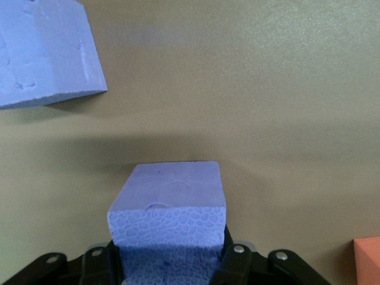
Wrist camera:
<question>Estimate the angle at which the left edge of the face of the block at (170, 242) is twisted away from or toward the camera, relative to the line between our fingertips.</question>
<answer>away by 2°</answer>
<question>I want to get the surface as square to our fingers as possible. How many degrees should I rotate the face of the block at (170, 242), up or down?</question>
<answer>turn it up by 6°</answer>
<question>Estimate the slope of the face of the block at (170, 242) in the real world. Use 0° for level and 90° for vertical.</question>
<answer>4°</answer>
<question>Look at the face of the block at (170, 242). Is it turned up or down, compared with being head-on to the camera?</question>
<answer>down</answer>
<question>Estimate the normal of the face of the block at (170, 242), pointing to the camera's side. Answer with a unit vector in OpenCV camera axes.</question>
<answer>x=-0.03, y=0.22, z=-0.97</answer>
